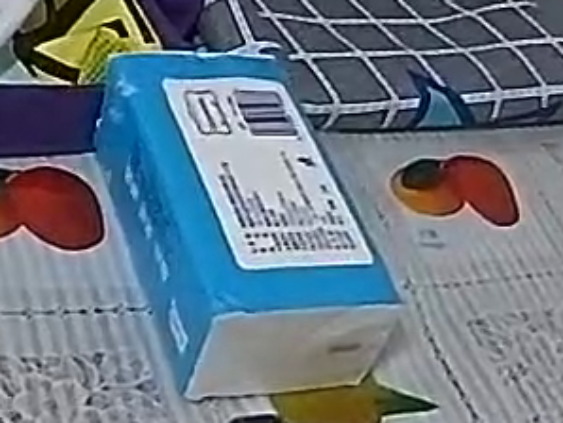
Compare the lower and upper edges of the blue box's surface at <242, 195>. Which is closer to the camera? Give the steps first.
Normal (right, down, forward): (0.31, -0.70, -0.64)
Result: Lower.
